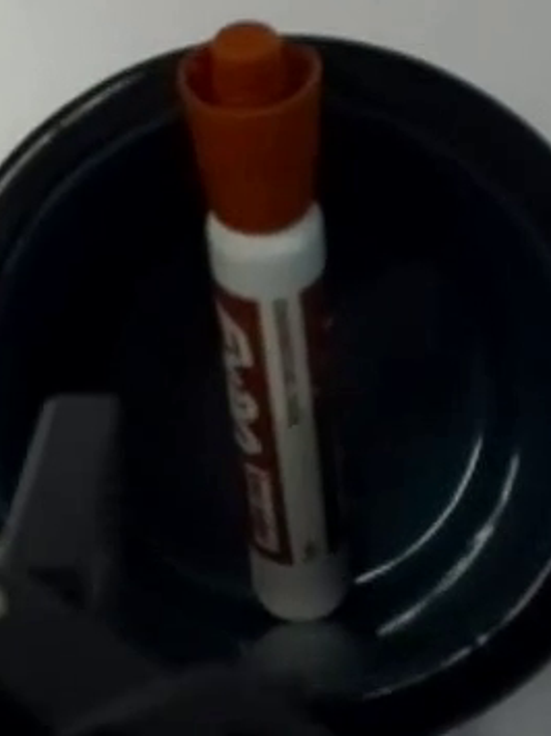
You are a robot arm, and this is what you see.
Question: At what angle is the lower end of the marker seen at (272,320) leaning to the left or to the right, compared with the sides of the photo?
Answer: 5 degrees right

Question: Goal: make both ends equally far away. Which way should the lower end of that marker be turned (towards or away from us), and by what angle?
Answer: Turn it 45 degrees towards us

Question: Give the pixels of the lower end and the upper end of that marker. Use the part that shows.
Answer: (299,620) and (245,22)

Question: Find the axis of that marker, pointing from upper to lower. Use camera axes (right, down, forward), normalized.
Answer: x=0.06, y=0.70, z=0.71

